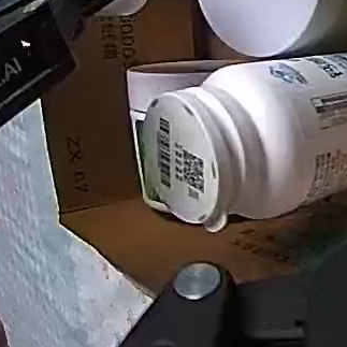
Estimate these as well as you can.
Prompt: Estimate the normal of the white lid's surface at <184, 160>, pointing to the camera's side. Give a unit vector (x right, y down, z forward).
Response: (-0.80, 0.22, -0.56)

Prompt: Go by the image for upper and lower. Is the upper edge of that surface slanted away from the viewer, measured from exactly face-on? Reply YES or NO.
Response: NO

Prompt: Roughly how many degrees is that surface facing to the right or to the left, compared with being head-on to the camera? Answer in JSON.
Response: {"direction": "left", "degrees": 54}

